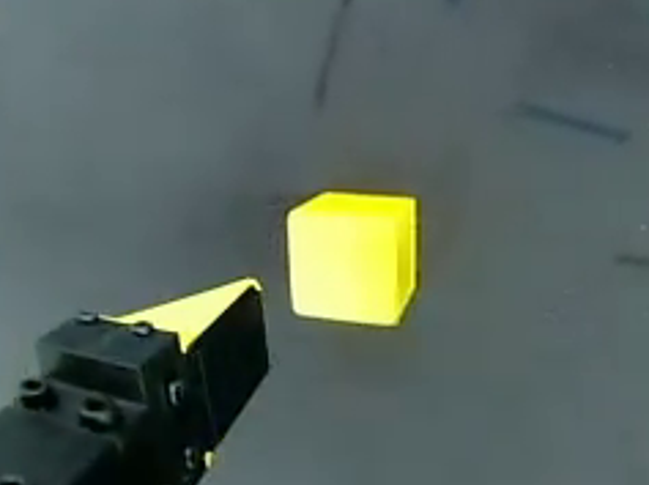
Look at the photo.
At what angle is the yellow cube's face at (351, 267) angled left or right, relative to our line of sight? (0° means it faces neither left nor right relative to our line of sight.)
16° left
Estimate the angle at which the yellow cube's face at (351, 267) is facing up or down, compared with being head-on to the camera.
17° down
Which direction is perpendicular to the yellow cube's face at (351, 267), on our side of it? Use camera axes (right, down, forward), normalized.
x=-0.30, y=0.24, z=-0.92
